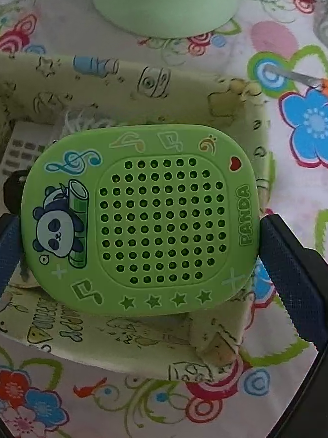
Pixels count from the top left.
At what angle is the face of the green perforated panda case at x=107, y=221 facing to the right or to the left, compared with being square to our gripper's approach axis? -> 0°
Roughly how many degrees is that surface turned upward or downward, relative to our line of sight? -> 4° down
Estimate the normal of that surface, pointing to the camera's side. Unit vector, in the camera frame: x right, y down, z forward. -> x=0.08, y=0.05, z=-1.00
